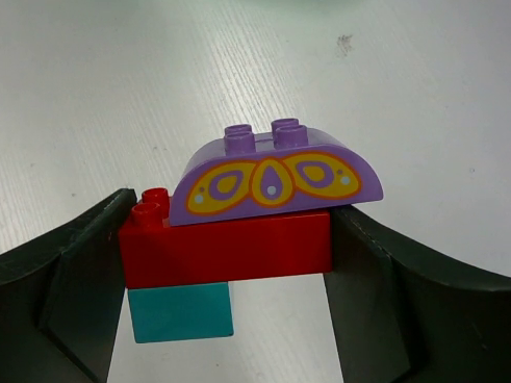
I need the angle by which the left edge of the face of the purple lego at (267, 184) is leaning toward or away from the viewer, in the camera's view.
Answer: toward by 5°
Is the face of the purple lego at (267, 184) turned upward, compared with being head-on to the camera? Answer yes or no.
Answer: no
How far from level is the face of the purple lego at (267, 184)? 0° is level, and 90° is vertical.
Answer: 24°
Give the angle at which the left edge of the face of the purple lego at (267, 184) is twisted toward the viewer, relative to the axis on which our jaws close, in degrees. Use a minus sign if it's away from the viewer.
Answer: 0
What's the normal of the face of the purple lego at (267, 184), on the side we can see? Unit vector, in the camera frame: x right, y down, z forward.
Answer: [0.05, 0.26, -0.96]
